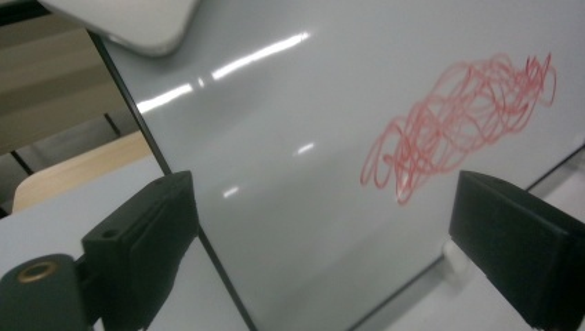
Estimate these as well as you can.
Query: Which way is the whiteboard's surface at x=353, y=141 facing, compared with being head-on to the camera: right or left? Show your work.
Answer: Normal (right, down, forward): x=0.34, y=-0.02, z=-0.94
Result: right
